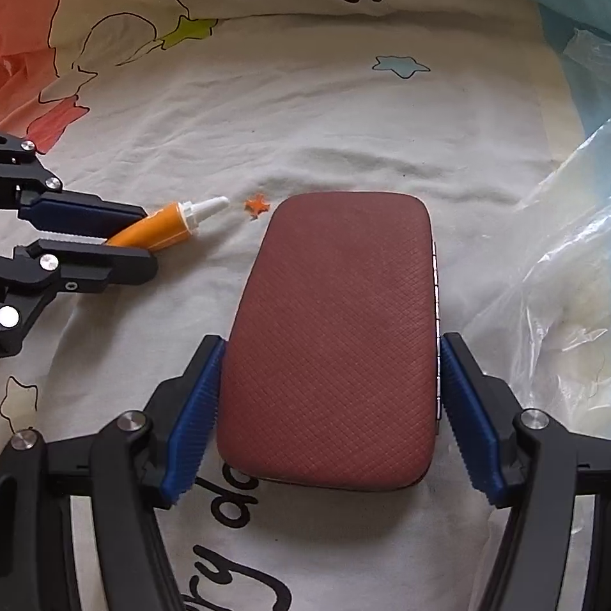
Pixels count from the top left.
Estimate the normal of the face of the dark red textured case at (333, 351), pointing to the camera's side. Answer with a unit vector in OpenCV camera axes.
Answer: [-0.18, -0.52, -0.83]
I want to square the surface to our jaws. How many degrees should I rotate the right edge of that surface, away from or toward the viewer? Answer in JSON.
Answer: {"turn": "away", "degrees": 8}
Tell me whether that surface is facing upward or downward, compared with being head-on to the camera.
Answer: Up.
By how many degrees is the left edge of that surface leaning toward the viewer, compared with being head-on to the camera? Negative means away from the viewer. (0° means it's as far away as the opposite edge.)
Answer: -8
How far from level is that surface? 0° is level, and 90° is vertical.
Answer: 7 deg.
